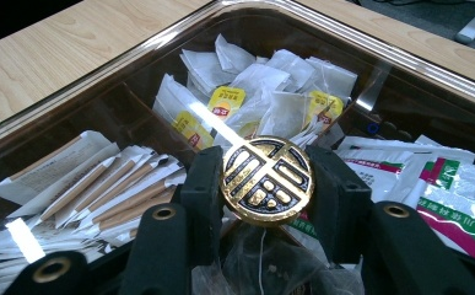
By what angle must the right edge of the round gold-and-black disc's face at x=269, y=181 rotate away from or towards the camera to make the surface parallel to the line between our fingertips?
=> Turn it away from the camera by 5 deg.
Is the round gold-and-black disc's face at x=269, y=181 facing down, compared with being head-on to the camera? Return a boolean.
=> False
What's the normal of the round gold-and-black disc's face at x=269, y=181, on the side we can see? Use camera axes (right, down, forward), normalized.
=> (-0.09, -0.62, -0.78)
